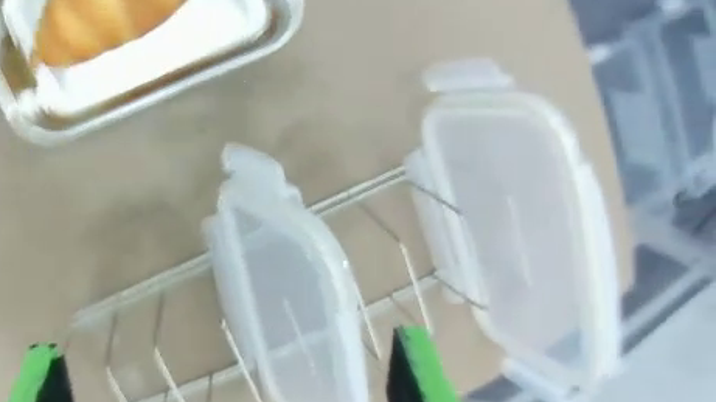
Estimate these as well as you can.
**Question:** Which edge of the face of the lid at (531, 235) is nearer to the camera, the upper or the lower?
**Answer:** Upper

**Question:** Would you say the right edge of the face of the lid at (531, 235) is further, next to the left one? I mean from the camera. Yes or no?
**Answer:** No

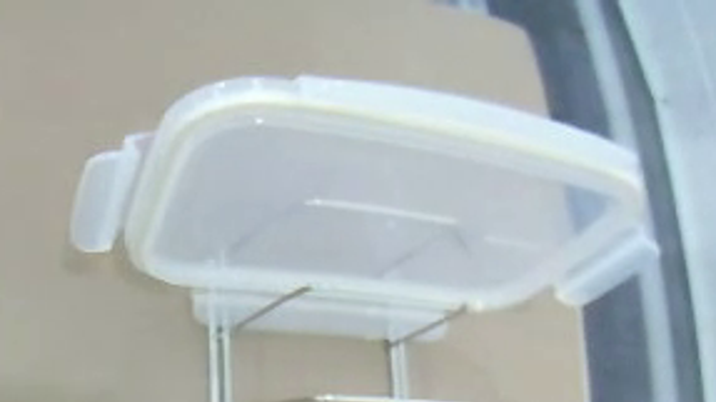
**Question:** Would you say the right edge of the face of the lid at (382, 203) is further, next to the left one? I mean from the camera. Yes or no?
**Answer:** Yes

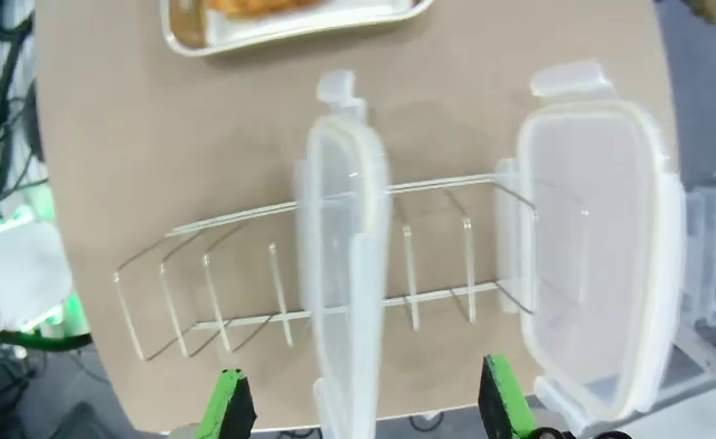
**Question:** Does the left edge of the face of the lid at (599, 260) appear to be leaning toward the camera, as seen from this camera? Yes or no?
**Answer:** No

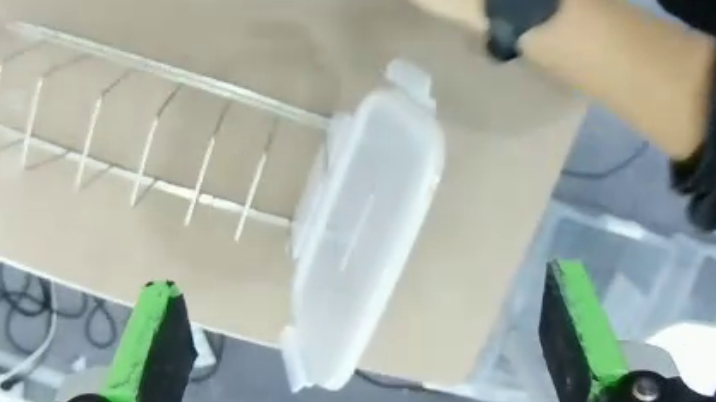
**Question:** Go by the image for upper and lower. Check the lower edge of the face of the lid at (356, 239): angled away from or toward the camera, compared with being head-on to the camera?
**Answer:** Toward

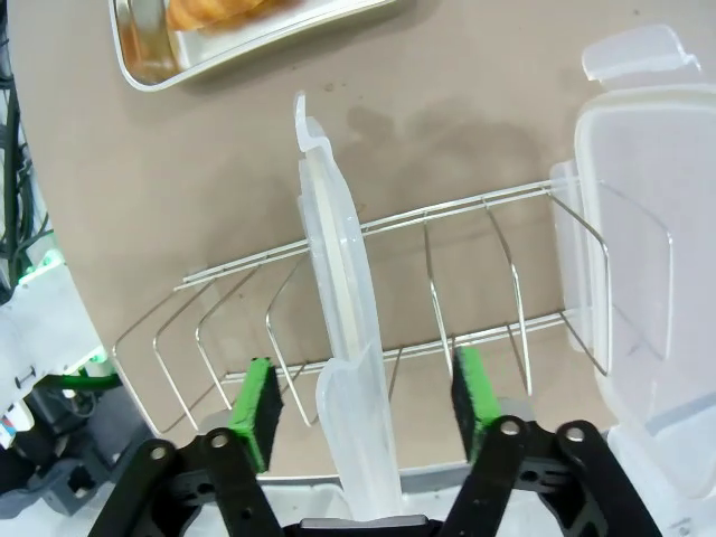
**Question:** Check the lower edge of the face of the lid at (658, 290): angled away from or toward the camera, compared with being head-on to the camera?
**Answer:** Away

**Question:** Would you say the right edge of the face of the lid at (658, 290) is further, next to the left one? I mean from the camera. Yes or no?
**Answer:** No

